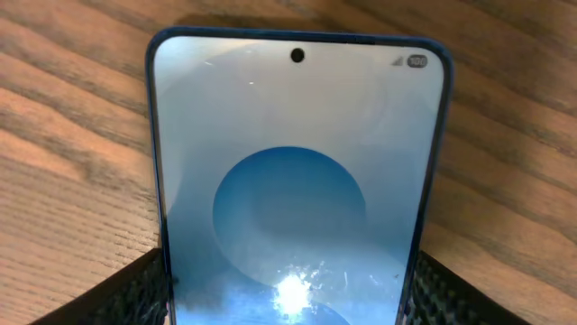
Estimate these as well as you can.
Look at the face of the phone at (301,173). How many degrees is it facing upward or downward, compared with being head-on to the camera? 18° down.
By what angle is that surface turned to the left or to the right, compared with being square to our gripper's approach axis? 1° left.
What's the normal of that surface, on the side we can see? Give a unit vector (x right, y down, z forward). [-0.03, 0.27, -0.96]
